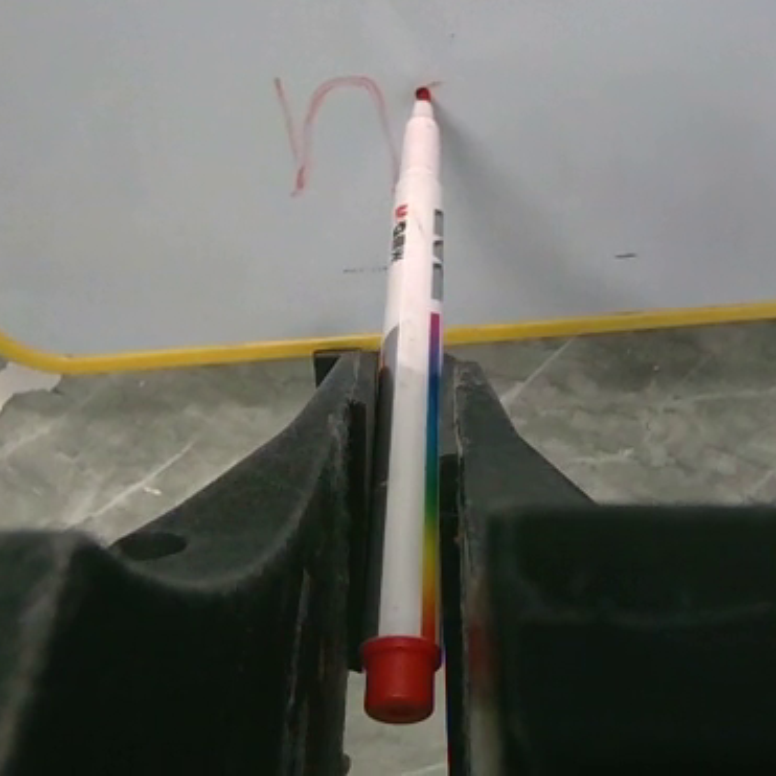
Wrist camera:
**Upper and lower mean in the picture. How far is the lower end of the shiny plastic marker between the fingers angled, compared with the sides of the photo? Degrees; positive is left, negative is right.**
1

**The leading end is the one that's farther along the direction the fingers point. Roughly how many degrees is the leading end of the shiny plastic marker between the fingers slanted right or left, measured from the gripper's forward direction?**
1° left

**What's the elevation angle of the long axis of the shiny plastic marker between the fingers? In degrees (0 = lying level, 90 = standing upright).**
38°

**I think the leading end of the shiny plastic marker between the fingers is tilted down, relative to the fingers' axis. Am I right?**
Yes

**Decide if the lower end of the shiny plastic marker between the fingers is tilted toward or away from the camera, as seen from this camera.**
Toward the camera

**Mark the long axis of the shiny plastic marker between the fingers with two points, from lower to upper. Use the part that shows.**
x=403, y=722 and x=419, y=88

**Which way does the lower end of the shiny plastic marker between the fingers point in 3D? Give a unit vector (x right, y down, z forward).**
x=-0.04, y=0.74, z=-0.67

